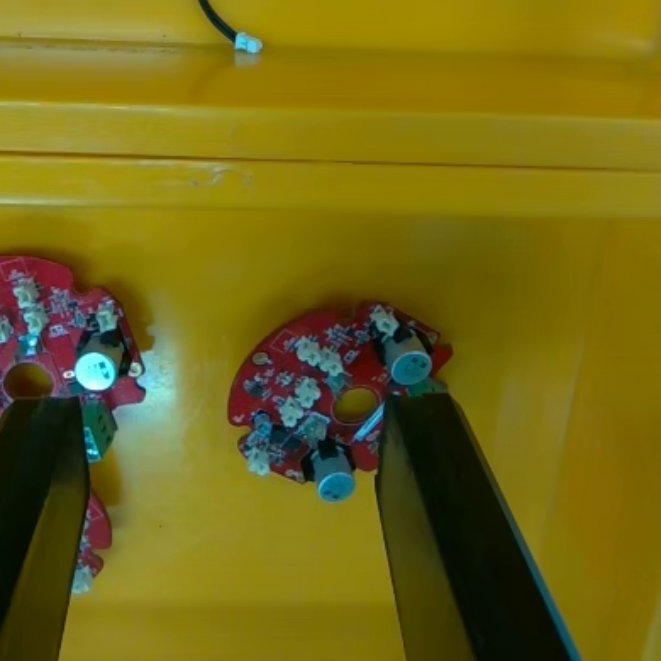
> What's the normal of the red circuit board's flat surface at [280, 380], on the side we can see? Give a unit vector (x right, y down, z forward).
x=0.18, y=0.60, z=-0.78
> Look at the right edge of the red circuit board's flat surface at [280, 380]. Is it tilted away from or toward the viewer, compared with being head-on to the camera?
away
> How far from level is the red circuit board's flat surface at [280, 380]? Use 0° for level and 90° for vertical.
4°
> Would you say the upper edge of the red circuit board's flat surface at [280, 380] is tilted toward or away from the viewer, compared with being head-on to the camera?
toward
